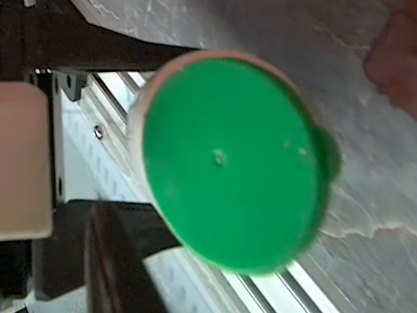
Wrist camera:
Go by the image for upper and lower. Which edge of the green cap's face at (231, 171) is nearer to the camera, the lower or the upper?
Upper
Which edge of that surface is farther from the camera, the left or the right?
Left
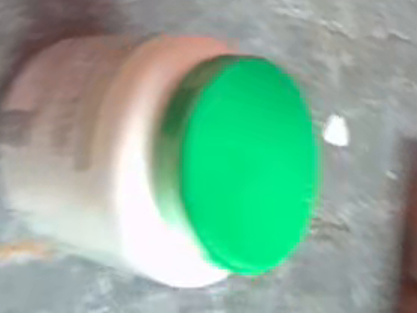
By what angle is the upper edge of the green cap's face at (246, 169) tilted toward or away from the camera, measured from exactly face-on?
2 degrees toward
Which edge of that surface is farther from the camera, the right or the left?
Right
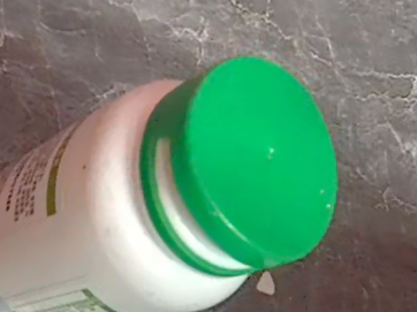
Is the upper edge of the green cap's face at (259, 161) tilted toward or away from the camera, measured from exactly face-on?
Away
